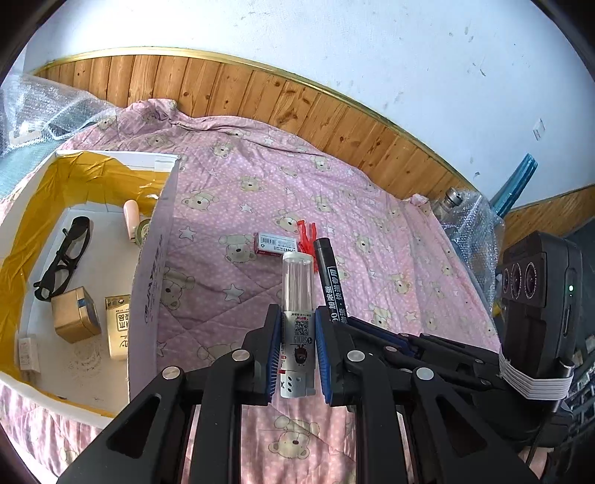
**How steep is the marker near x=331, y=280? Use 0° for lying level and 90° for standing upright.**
15°.

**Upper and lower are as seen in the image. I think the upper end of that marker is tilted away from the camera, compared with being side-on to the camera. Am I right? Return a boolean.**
True

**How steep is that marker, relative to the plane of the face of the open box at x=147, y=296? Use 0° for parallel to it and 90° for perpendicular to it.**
5°.

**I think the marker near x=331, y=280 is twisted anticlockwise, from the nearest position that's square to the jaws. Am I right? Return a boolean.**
True

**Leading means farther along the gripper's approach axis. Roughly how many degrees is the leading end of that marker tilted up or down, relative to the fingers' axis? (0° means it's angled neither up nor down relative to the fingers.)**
Up by 54°.

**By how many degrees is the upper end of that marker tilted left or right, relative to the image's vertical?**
Left by 12°.

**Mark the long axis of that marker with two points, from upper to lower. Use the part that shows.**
x=321, y=237 and x=339, y=323

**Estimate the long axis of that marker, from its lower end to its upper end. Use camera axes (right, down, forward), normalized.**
(-0.16, -0.91, 0.38)

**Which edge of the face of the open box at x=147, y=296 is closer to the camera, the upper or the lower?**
Upper.

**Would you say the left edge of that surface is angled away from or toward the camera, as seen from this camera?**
Toward.

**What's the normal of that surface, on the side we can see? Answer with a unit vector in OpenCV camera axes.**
(0.91, 0.11, 0.41)

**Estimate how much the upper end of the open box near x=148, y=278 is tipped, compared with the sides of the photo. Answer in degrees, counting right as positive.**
8

